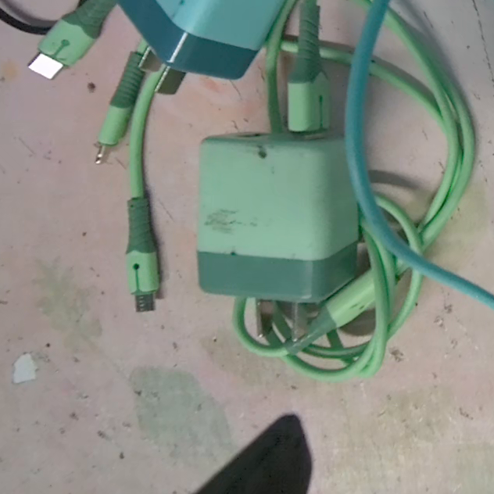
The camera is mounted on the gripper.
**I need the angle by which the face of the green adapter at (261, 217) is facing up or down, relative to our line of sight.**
down by 12 deg

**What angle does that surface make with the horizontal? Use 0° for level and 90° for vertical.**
1 deg

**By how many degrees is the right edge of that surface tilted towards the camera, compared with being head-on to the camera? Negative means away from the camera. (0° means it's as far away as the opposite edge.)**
34

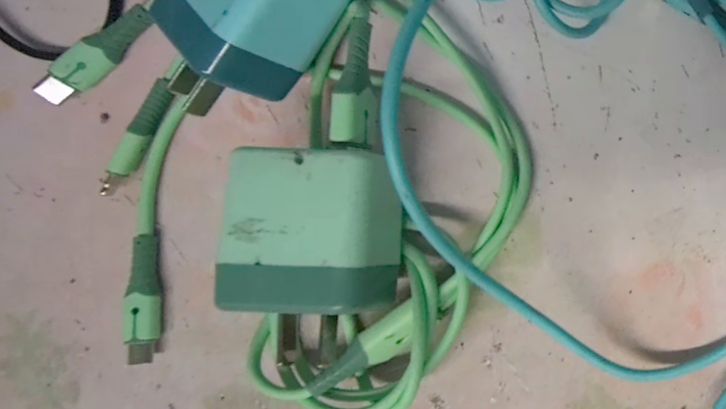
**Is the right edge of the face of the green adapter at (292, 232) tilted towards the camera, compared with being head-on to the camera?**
yes

